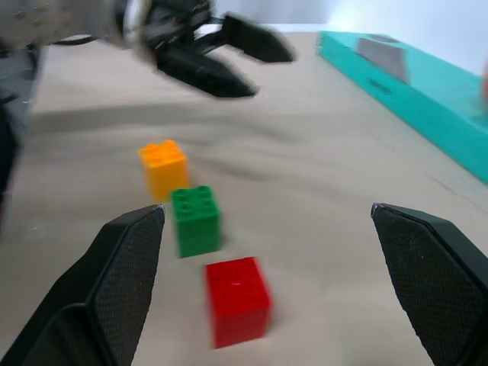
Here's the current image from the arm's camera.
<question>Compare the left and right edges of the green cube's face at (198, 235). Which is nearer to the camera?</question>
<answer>Left.</answer>
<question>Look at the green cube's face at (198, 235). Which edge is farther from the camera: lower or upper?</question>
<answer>Lower.</answer>
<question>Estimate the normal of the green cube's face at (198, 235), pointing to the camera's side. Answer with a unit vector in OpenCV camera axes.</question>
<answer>(0.31, 0.60, -0.74)</answer>
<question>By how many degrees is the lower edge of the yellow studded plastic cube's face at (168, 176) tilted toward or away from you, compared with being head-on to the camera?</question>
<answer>Away by 33°.</answer>
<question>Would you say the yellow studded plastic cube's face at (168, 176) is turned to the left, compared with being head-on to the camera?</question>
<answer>No.</answer>
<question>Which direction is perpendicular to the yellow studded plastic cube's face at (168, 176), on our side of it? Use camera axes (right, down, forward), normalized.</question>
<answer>(0.45, 0.54, -0.71)</answer>
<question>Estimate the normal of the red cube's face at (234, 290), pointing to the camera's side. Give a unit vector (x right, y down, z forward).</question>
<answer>(0.05, -0.73, -0.68)</answer>
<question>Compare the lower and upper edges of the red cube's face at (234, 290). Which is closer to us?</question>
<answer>Lower.</answer>
